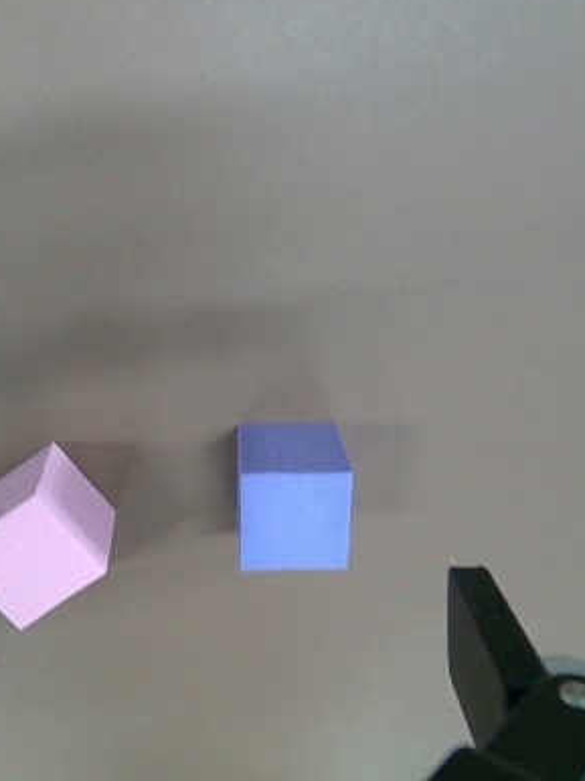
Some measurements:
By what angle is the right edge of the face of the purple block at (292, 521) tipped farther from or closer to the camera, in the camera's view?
Farther from the camera by 6°
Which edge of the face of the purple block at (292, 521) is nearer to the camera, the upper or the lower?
The upper edge
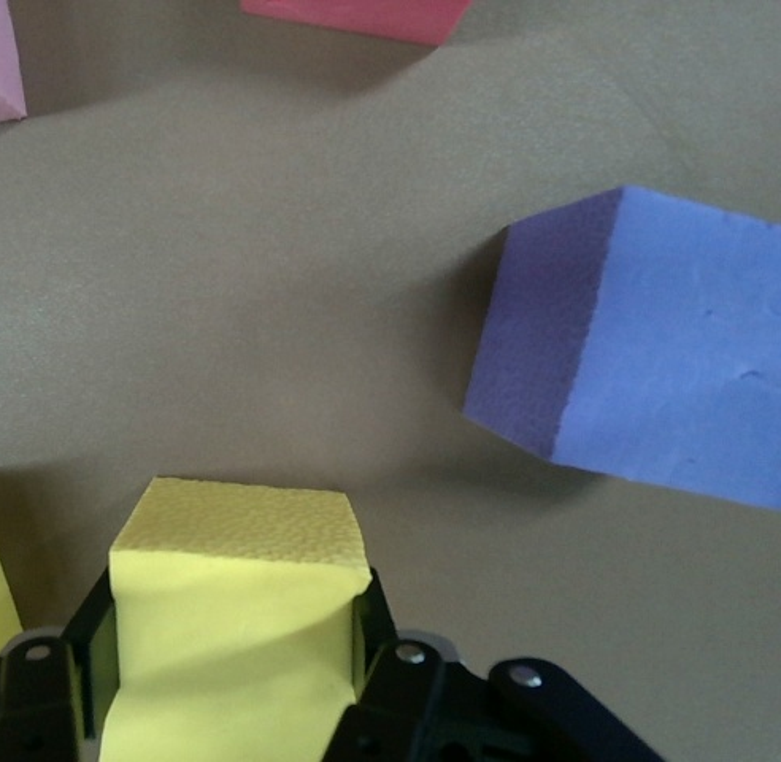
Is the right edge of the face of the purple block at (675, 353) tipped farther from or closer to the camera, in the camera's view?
Farther from the camera
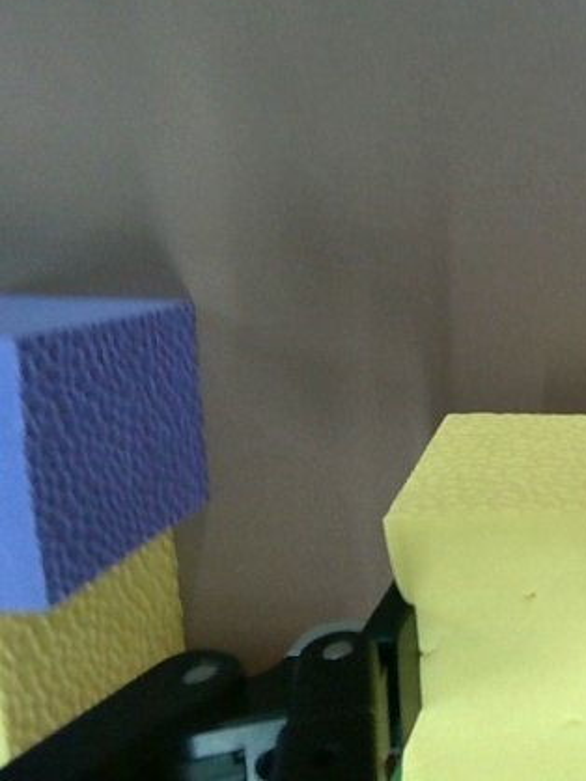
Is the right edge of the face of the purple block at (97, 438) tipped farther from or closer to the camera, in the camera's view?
Farther from the camera
